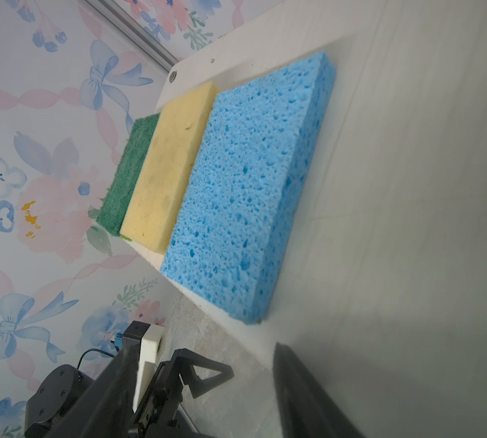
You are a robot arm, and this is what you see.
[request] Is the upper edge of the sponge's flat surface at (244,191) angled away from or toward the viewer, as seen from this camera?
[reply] Away.
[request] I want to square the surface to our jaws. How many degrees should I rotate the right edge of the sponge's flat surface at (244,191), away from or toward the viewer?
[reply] Turn it 48 degrees away from the viewer.
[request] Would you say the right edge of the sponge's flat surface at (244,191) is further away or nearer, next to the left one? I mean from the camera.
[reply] Nearer.
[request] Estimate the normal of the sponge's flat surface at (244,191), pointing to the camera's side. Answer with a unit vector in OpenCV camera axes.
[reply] [-0.63, -0.31, -0.71]
